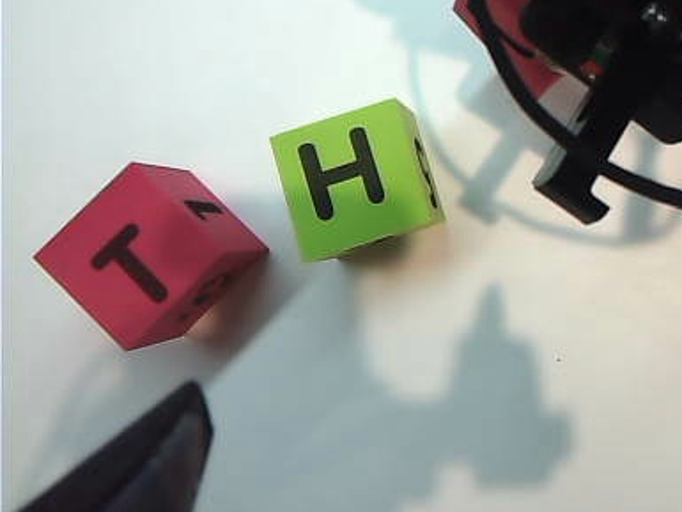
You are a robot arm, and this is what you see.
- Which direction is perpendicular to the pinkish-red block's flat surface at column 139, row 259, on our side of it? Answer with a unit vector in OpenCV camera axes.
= [-0.23, 0.01, -0.97]
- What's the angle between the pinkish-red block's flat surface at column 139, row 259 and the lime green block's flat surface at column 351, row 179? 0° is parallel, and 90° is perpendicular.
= 1°.
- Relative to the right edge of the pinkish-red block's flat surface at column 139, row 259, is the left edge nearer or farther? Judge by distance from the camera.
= Farther.
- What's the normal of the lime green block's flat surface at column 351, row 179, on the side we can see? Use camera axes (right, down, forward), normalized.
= [-0.24, 0.02, -0.97]
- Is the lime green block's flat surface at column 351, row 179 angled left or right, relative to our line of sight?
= Left.
